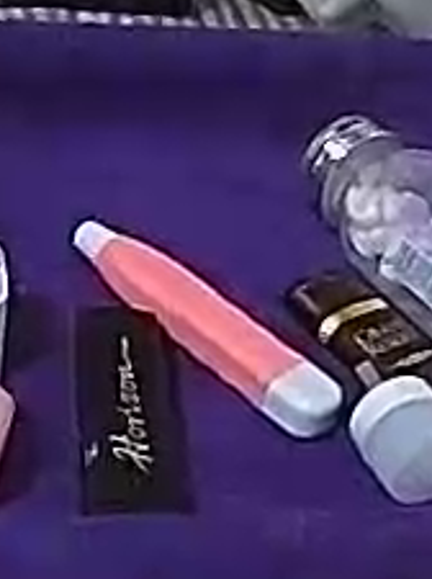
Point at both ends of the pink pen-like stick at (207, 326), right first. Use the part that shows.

(335, 427) and (78, 227)

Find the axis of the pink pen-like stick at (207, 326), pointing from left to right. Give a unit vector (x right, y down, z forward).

[0.70, 0.53, -0.49]

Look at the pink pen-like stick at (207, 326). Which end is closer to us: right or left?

Right

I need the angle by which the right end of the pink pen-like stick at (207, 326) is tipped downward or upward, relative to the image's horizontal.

Down by 38 degrees

